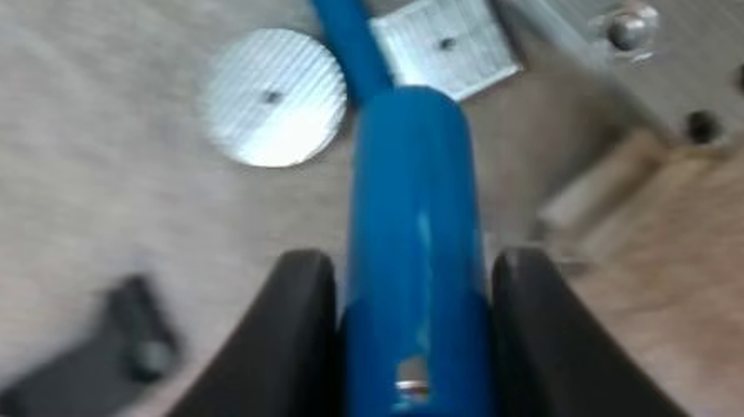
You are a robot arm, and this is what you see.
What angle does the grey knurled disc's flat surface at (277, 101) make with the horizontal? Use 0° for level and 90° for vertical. 1 degree
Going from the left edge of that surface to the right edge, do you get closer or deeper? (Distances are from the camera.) closer
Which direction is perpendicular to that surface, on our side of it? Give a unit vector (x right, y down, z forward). (-0.11, 0.00, -0.99)
